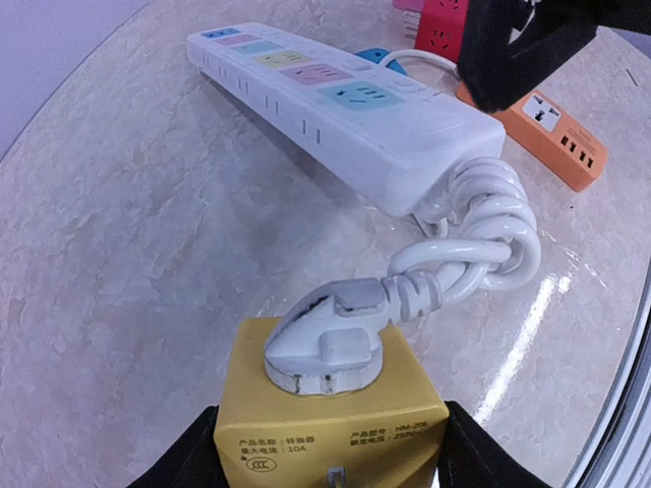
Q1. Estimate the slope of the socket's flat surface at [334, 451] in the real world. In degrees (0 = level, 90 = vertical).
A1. 31°

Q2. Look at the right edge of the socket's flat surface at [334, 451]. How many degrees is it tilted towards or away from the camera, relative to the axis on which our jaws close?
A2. away from the camera by 6°

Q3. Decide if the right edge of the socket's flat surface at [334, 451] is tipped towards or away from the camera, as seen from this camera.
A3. away from the camera

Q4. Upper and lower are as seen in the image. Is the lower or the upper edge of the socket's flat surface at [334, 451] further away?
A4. the lower edge

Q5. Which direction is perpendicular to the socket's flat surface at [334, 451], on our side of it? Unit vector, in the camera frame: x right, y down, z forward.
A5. x=0.10, y=0.23, z=-0.97

